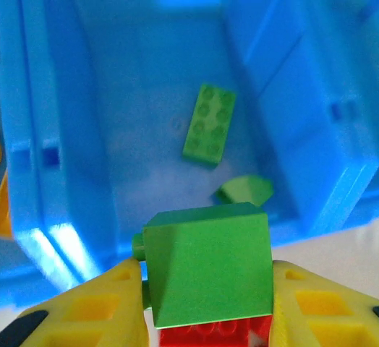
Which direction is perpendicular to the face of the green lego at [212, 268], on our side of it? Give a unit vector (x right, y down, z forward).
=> [-0.05, -0.03, -1.00]
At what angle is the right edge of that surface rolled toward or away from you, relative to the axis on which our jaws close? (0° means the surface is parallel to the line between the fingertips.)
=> 1 degree away from me
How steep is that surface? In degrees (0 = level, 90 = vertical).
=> 13 degrees
